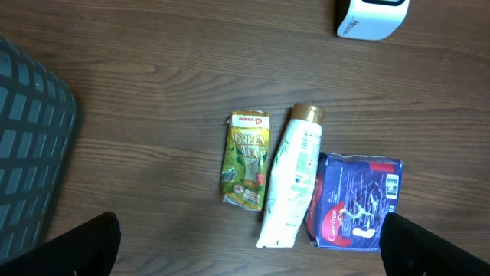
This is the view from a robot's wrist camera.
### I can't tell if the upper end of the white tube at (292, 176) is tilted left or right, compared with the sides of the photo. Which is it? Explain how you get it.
Ends: upper (310, 105); lower (273, 252)
Result: Right

